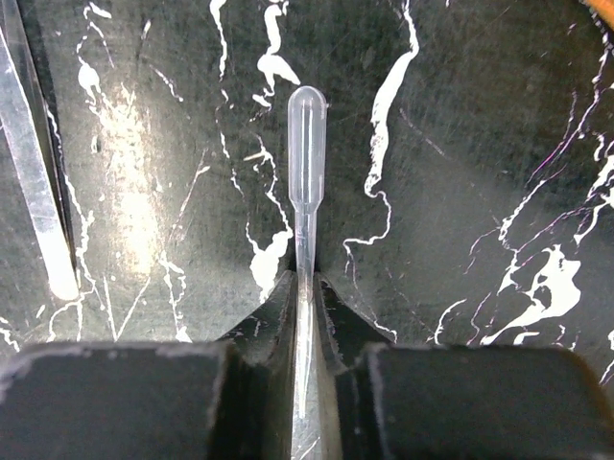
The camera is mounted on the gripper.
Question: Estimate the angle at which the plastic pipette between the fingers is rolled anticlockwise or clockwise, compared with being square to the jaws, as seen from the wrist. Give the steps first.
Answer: Ends: upper column 307, row 86; lower column 303, row 417
Axis, lower to upper (right, down, forward): (0.01, -0.91, -0.41)
Fingers: (0.00, -0.76, 0.65)
Result: 2° clockwise

